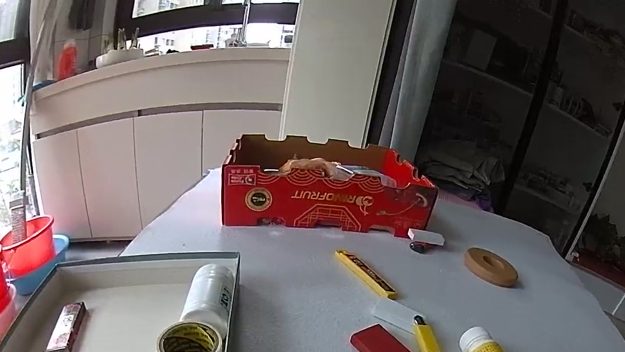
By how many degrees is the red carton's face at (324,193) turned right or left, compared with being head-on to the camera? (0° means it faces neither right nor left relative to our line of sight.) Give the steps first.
Normal (right, down, forward): [0.09, 0.31, -0.95]
Result: 7 degrees right.
